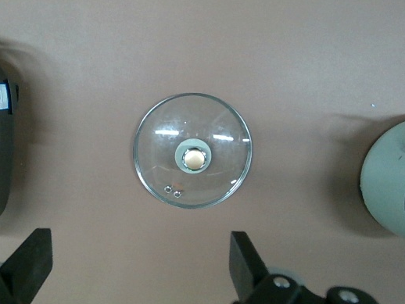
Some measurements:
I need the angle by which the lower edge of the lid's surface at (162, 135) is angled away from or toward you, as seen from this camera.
Away by 8°.
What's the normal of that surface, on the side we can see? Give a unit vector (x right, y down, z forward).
[0.12, 0.19, -0.97]
